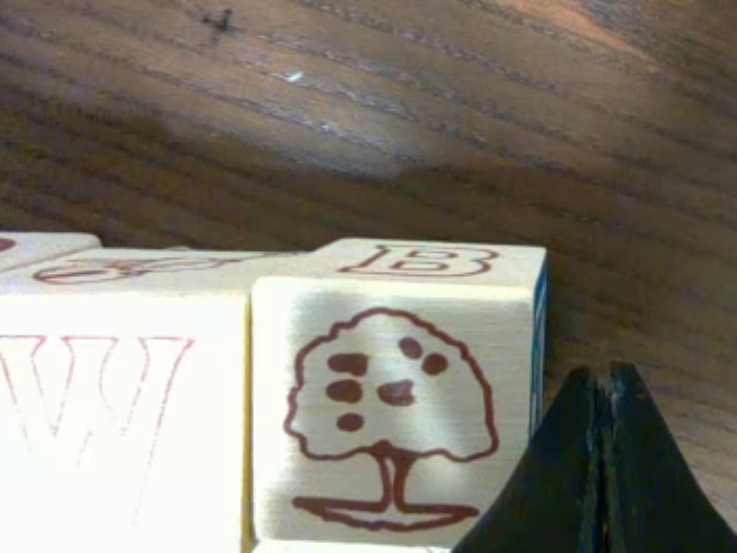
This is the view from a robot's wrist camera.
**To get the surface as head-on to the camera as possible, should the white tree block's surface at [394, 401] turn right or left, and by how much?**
Turn it 11° right.

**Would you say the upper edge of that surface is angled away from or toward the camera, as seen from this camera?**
Toward.

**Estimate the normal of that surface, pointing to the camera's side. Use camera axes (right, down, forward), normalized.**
x=-0.22, y=0.16, z=-0.96

